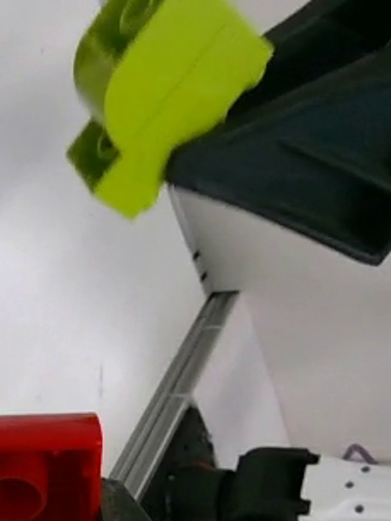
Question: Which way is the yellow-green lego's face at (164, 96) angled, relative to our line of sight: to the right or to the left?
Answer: Right.

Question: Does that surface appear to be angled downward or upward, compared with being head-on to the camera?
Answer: Down.

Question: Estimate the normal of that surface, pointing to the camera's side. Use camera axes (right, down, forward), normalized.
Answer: [0.37, 0.53, -0.76]

